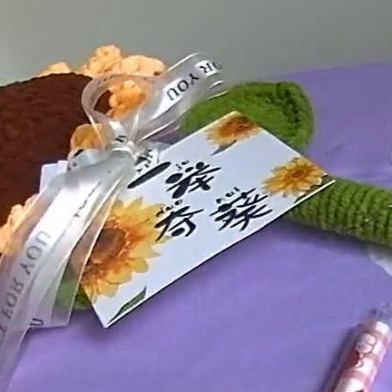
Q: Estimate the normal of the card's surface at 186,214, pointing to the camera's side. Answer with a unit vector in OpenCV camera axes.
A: x=-0.36, y=-0.72, z=-0.60
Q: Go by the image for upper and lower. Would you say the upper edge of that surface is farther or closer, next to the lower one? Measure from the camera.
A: Farther
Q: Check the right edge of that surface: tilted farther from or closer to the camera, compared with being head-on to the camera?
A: Closer
